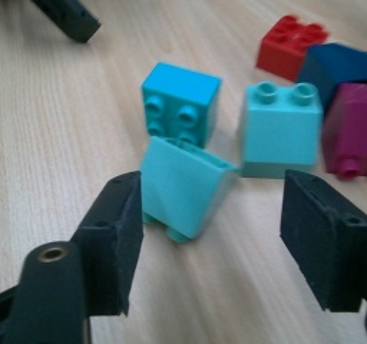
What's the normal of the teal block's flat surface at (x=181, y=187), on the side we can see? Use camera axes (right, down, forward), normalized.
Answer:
(-0.33, 0.07, -0.94)
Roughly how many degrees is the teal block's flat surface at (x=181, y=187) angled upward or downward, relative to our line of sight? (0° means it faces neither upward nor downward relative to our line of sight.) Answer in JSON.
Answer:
{"direction": "down", "degrees": 7}
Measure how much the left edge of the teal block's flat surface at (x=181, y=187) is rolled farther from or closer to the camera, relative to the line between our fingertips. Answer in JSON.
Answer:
{"direction": "farther", "degrees": 19}
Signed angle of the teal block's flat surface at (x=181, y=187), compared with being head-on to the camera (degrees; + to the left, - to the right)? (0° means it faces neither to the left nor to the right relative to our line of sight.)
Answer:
20
